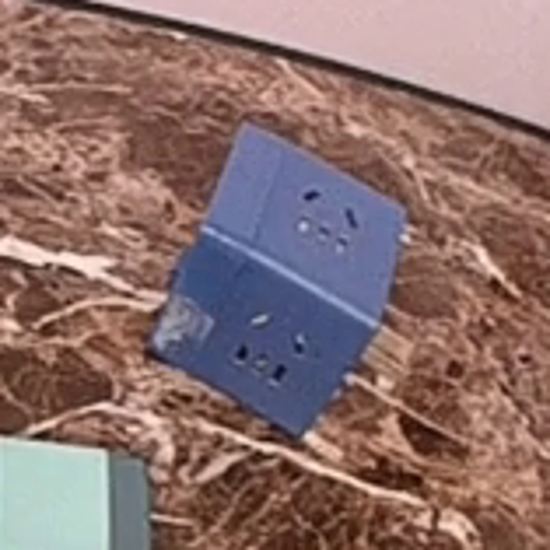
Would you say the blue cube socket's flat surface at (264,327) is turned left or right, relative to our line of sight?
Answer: Left
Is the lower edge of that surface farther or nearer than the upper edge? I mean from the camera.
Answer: Farther
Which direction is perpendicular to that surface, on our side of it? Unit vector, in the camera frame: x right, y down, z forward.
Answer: (-0.23, 0.59, -0.77)
